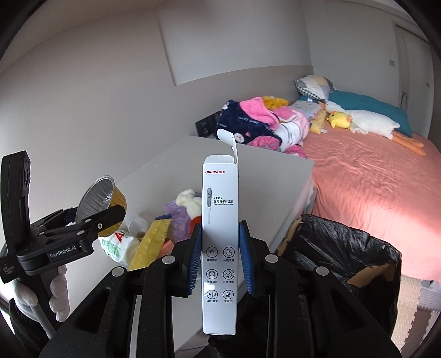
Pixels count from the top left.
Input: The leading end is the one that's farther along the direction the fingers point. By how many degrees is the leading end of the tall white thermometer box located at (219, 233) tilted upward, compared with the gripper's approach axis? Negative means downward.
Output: 57
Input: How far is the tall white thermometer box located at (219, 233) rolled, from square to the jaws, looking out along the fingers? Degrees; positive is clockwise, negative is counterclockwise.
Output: 0
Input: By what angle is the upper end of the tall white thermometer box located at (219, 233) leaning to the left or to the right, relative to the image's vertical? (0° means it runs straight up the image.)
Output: 0°.
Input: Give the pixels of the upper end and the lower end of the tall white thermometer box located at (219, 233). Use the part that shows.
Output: (220, 129) and (219, 335)
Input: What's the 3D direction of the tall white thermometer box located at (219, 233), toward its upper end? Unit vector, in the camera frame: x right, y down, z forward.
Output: x=0.00, y=-0.94, z=0.34
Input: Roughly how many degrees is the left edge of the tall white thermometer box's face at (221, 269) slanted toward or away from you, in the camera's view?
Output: 1° toward.
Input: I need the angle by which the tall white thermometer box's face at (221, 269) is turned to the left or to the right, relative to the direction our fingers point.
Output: 1° right.
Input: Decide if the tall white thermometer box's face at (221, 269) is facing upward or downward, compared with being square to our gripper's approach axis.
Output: Up.
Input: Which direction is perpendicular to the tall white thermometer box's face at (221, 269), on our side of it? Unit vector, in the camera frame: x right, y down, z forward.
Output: x=0.02, y=-0.36, z=-0.93
